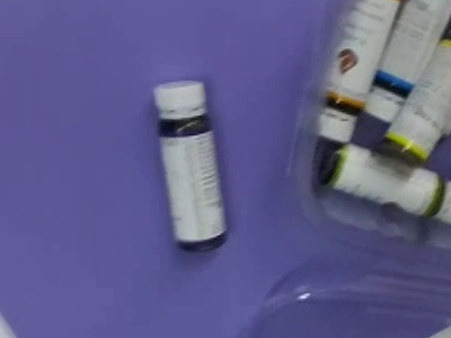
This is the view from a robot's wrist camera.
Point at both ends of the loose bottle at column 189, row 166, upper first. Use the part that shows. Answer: column 177, row 81 and column 202, row 248
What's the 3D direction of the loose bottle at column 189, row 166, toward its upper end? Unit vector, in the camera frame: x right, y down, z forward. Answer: [-0.11, -0.97, -0.22]
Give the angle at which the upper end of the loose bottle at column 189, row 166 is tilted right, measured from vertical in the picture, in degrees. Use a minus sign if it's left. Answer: -8
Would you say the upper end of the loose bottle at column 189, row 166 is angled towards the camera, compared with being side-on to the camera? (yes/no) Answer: Yes
